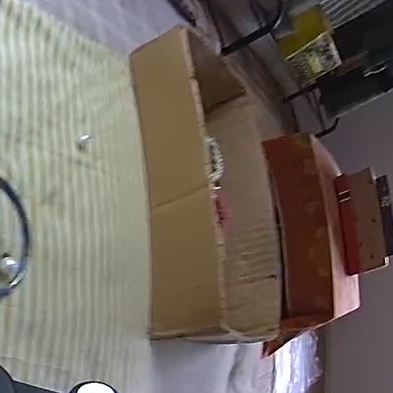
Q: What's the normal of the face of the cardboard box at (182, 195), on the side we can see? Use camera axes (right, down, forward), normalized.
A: x=-0.53, y=-0.20, z=-0.82
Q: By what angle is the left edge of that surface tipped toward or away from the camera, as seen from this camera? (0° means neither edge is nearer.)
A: Away from the camera by 34 degrees.
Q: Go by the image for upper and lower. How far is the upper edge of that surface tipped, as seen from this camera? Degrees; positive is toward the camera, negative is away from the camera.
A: -14
